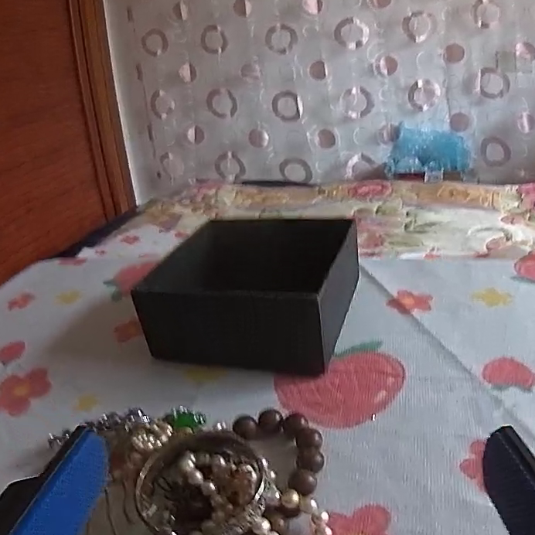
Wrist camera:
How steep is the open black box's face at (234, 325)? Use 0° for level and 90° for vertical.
90°
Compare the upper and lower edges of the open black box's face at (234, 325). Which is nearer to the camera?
the upper edge
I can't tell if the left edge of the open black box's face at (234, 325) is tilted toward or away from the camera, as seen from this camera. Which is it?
away from the camera
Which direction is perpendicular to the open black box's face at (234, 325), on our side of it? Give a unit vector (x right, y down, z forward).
[-0.32, 0.44, -0.84]
